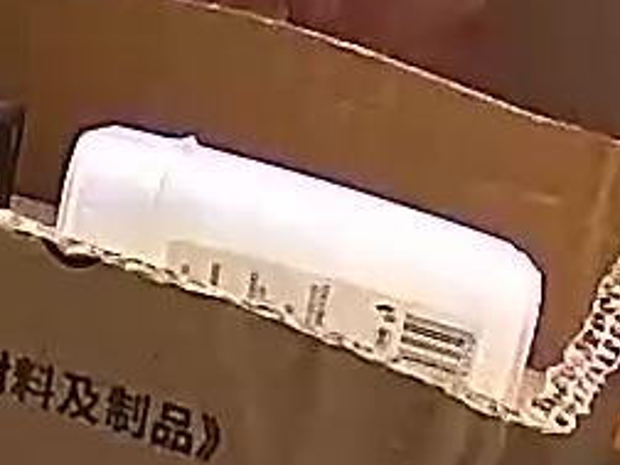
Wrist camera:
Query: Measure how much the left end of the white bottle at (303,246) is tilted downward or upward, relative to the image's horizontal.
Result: 21° up
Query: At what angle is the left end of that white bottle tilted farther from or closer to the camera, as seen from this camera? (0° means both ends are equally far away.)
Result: 4° farther
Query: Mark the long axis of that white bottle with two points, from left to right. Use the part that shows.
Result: (67,164) and (534,340)
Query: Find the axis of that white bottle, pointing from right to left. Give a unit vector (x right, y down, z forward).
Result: x=-0.94, y=-0.33, z=0.07
